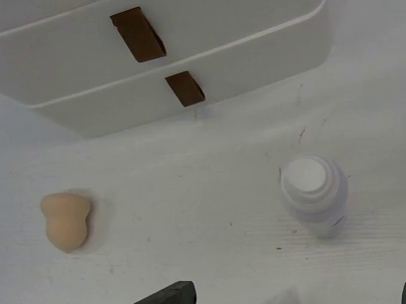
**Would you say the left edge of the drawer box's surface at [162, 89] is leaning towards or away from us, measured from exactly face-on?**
Towards us.

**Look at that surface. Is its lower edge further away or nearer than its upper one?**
Further away.

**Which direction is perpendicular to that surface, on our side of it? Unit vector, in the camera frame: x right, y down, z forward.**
(0.19, 0.91, -0.36)

